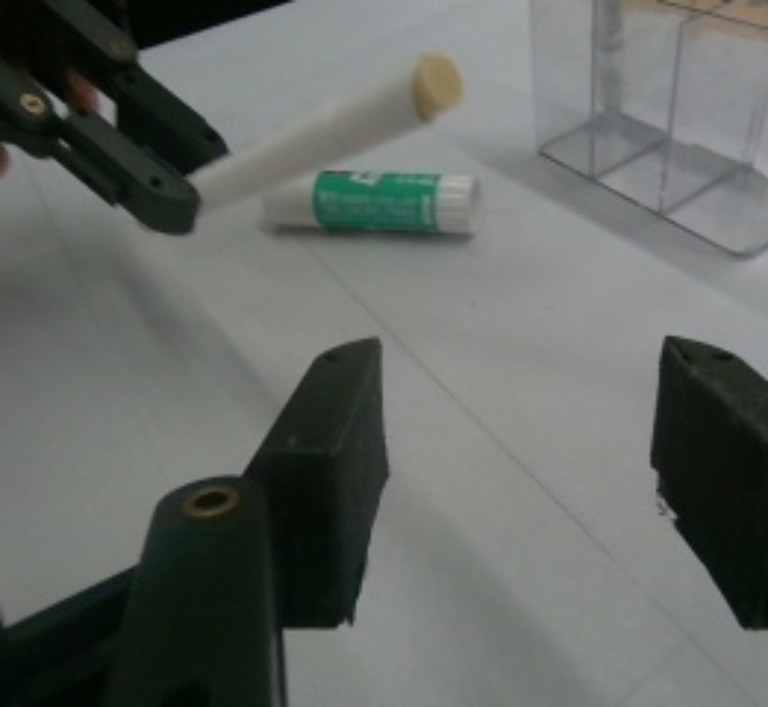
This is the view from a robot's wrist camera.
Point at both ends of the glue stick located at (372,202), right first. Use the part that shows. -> (477,204) and (263,200)
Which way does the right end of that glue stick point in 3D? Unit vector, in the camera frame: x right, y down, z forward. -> [0.93, 0.07, -0.35]
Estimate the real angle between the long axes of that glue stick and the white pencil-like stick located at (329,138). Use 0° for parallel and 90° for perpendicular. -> 30°.
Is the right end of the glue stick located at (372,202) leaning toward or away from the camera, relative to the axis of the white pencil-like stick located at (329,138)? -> Away.
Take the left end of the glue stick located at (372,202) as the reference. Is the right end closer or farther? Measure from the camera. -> Closer.
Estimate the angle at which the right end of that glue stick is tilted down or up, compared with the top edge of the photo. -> 1° down.
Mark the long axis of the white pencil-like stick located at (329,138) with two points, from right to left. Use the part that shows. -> (460,79) and (194,199)
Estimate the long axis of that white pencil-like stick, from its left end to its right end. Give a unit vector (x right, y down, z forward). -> [0.64, -0.03, -0.77]
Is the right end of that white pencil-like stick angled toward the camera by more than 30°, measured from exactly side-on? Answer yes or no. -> Yes.
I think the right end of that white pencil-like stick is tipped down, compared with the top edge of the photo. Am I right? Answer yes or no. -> No.
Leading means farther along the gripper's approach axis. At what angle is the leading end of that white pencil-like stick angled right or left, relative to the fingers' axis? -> 49° left.
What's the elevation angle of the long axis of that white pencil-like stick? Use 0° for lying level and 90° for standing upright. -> 26°.
